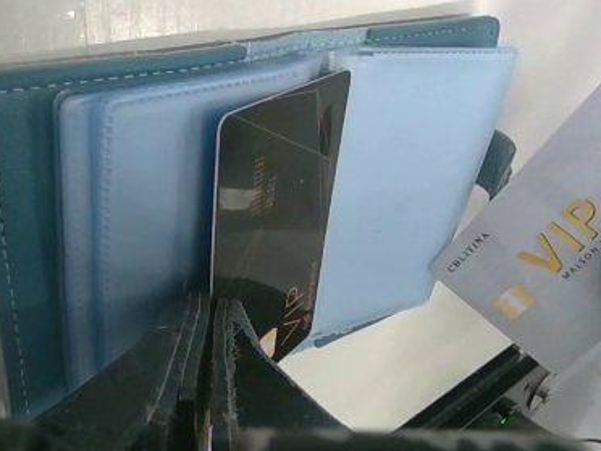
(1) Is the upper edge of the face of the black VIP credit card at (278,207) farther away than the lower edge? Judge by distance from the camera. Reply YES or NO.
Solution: NO
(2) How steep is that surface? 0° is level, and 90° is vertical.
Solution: 6 deg.
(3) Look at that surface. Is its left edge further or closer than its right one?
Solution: Closer.
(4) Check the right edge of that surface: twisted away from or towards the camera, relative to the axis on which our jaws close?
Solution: Away from the camera.
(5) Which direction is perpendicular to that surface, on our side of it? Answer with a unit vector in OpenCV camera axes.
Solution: [0.78, 0.35, -0.52]
